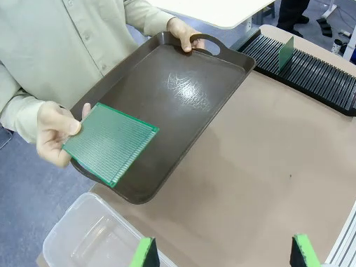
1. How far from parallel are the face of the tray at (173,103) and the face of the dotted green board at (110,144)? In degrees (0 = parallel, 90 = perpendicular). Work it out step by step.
Normal (right, down, forward): x=-0.18, y=-0.54, z=-0.82
Other normal: x=-0.20, y=-0.54, z=-0.82
Result: 1°
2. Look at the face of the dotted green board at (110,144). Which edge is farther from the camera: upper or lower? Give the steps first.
Normal (right, down, forward): x=-0.20, y=-0.54, z=-0.82
Result: upper
